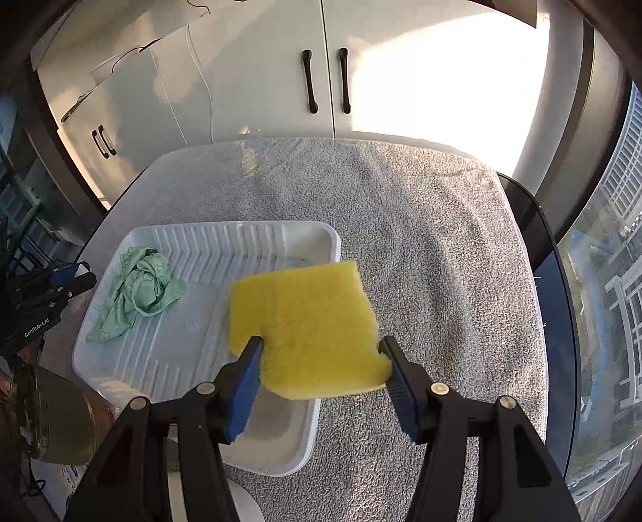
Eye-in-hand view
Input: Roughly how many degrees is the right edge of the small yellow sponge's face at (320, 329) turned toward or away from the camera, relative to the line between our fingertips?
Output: 10 degrees toward
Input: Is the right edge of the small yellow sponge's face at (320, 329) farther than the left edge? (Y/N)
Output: N
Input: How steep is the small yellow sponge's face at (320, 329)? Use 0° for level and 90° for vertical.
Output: 6 degrees
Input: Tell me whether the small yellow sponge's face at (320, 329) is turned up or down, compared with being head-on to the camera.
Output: up
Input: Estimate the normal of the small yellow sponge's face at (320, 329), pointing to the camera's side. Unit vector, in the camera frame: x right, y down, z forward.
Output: (-0.17, -0.64, -0.75)
